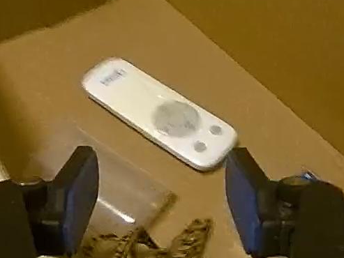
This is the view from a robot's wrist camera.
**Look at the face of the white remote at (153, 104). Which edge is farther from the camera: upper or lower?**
the upper edge

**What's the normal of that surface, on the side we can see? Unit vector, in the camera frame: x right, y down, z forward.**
(0.01, -0.61, -0.80)

